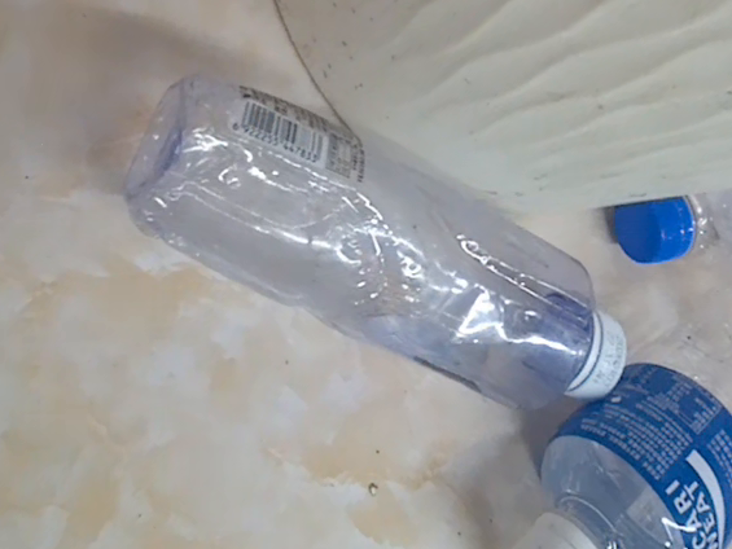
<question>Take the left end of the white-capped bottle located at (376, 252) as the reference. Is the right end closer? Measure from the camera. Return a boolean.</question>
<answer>false</answer>
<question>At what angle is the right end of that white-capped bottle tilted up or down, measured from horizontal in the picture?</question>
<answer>down by 27°</answer>
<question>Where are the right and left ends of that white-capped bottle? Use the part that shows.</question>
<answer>(619, 374) and (144, 135)</answer>
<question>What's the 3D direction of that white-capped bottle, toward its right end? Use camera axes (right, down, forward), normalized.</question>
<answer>[0.83, 0.37, 0.42]</answer>
